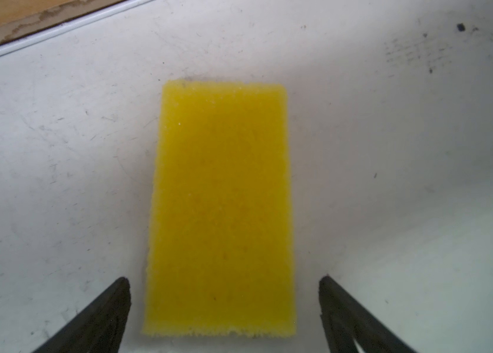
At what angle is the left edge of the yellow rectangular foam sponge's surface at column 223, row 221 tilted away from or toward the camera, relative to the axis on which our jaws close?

Toward the camera by 1°

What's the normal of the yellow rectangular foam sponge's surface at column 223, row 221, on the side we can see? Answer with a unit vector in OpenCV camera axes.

(0.13, -0.16, -0.98)

